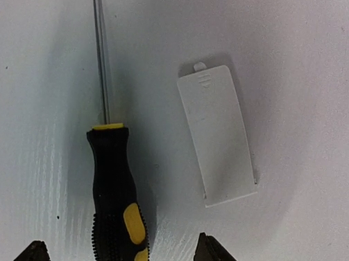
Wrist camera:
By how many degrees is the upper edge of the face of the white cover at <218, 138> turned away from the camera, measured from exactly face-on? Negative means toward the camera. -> -12
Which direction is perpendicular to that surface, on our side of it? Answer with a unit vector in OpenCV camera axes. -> (0.04, 0.18, -0.98)
